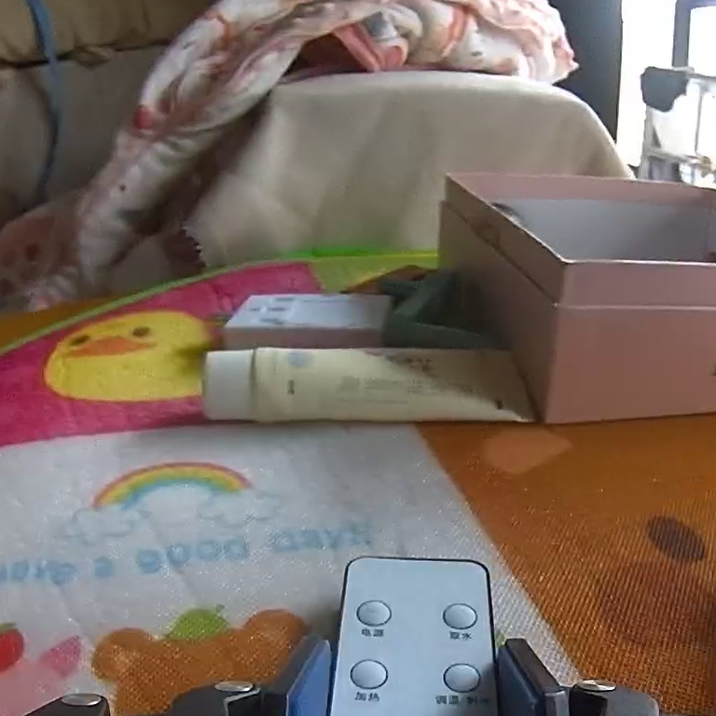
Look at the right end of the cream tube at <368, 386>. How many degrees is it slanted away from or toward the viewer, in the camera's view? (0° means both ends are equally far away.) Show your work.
Ends: right <533, 389>; left <203, 387>
Axis, left to right (right, down, forward): (0.99, 0.01, 0.11)
Result: 7 deg away.
